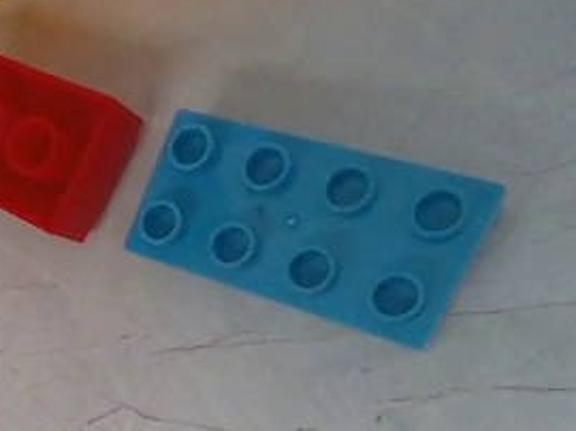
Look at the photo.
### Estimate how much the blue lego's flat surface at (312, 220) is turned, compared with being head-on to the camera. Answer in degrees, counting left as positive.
10

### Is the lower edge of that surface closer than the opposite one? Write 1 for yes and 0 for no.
1

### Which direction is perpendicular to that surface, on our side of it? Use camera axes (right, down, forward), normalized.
x=-0.19, y=-0.18, z=-0.97

